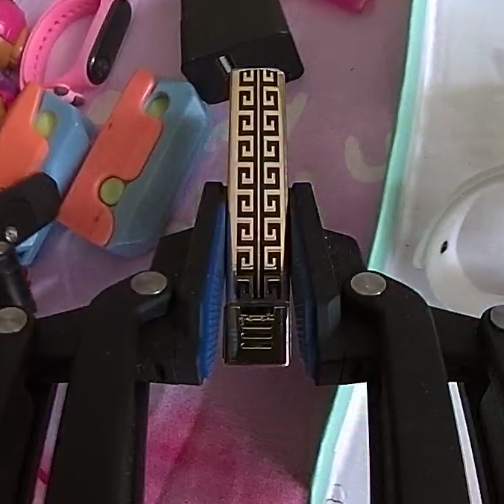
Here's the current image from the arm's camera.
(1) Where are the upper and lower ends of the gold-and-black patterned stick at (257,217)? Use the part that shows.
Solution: (256,68) and (257,364)
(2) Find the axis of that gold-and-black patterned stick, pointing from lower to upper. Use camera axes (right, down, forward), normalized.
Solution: [0.00, -1.00, 0.02]
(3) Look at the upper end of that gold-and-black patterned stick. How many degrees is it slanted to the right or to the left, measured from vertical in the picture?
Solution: 0°
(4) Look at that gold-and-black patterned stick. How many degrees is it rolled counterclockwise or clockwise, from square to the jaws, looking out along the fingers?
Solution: 0°
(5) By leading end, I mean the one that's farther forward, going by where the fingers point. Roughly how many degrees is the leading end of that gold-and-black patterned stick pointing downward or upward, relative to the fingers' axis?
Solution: 52° up
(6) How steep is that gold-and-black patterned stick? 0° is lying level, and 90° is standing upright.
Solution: 10°
